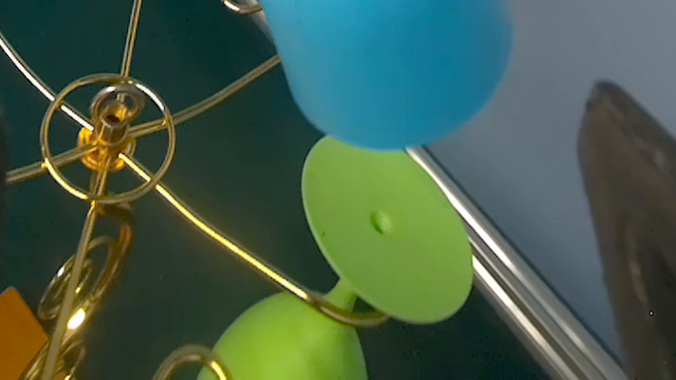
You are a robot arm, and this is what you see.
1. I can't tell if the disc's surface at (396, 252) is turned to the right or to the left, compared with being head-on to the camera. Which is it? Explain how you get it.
Normal (right, down, forward): (0.39, -0.59, -0.71)
Result: right
